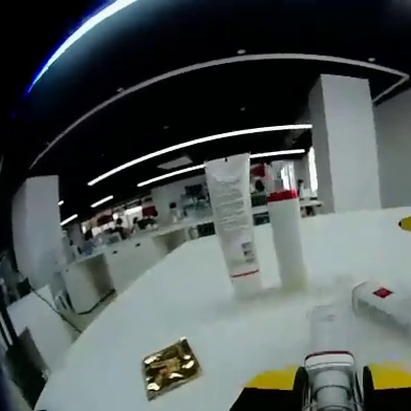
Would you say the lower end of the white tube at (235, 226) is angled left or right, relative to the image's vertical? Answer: Right
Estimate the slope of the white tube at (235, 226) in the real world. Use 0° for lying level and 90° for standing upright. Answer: 85°
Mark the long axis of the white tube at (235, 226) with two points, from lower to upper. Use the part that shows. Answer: (250, 296) and (225, 156)
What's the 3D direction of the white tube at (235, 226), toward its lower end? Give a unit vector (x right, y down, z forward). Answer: [0.18, 0.98, -0.08]
